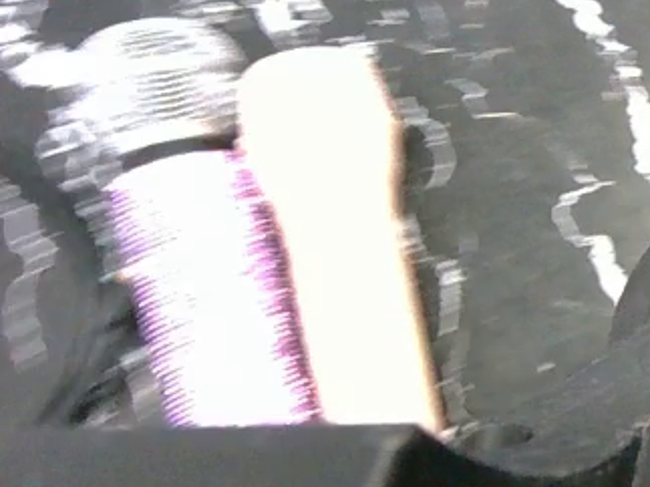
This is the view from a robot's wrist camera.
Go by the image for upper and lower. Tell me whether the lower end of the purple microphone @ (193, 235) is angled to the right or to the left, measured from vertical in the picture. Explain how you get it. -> Ends: lower (248, 443); upper (136, 20)
Result: To the right.
